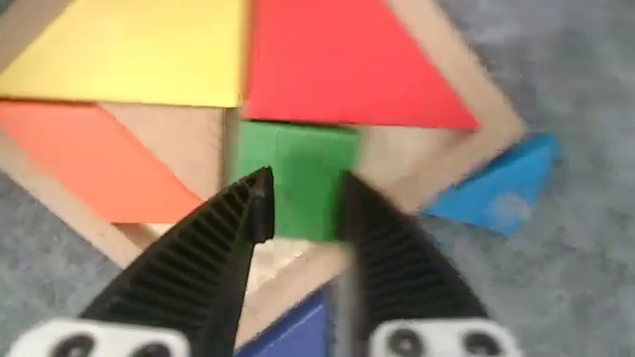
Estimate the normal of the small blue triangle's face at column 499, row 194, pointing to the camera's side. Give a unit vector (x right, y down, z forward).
[0.07, 0.46, -0.89]
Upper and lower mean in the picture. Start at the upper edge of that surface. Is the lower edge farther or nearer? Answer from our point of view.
farther
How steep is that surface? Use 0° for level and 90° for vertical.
2 degrees
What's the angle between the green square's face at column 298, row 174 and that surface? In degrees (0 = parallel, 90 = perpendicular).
5 degrees
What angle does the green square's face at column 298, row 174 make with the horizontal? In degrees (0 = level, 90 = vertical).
4 degrees
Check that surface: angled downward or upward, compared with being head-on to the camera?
downward
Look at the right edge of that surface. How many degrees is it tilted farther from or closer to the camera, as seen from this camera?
0 degrees
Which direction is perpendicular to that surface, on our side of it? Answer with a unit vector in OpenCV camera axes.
[0.04, 0.39, -0.92]
